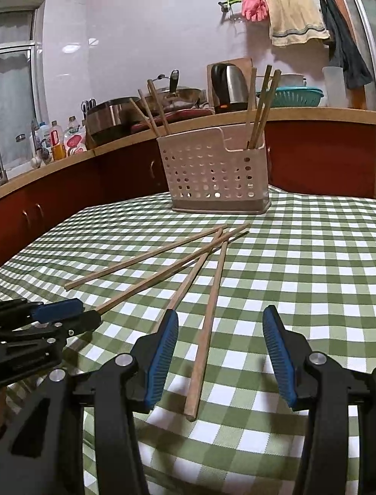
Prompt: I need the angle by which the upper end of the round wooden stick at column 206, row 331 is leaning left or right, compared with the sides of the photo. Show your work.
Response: Ends: upper column 225, row 240; lower column 188, row 420
Result: 12° right.

